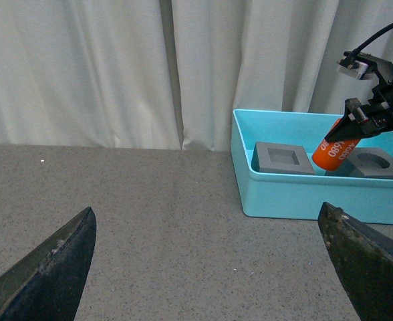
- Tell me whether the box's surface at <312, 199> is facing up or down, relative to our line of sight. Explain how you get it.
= Normal (right, down, forward): (-0.02, 0.64, -0.76)
Result: Down.
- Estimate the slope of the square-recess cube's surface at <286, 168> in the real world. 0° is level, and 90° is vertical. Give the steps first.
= Normal (right, down, forward): (0.07, -0.84, -0.54)
Up: (0.07, -0.83, -0.55)
Result: 1°.
